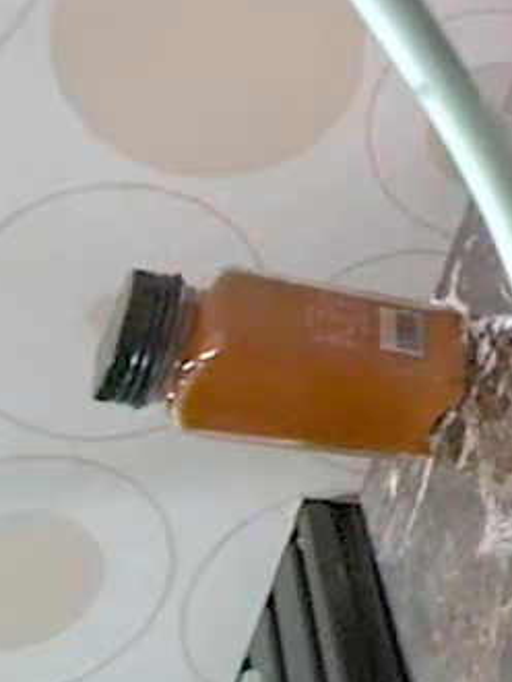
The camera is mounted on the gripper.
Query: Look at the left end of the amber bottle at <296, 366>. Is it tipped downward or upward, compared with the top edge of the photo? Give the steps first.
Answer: Ends: left <111, 334>; right <462, 395>
Result: Up.
